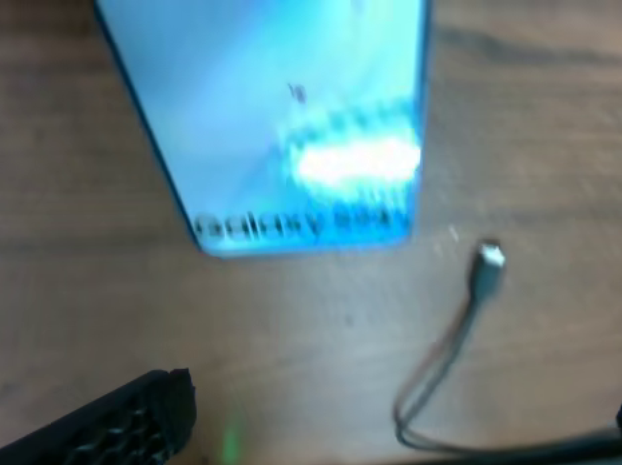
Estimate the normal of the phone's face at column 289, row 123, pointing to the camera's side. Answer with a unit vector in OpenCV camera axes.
[-0.01, 0.71, -0.71]
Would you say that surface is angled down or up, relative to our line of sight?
down
